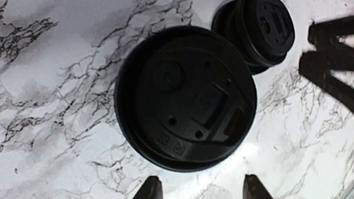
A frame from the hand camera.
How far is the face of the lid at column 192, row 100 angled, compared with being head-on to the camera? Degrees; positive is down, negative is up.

-2

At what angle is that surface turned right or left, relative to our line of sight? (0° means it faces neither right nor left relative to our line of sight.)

Right by 19°.

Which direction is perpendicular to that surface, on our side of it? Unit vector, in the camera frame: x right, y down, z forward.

(0.28, -0.04, -0.96)

